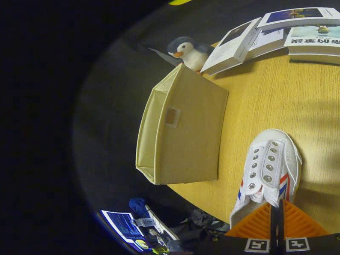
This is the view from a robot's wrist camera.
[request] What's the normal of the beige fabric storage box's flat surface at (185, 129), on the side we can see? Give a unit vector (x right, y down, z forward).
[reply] (0.47, -0.09, -0.88)
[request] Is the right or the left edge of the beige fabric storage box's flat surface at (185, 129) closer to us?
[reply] the left edge
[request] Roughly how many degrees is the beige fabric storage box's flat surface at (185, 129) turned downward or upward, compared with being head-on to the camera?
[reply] upward by 5°
